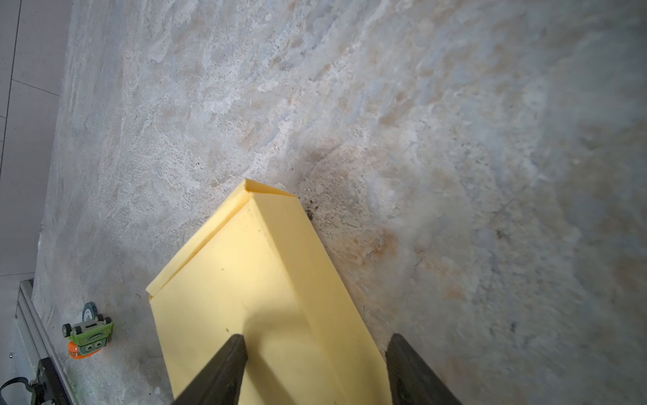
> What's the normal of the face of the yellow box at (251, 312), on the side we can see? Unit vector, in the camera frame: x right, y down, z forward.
(-0.43, -0.03, -0.90)
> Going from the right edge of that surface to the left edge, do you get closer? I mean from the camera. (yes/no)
No
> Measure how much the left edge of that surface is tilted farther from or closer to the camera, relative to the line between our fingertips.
29° farther
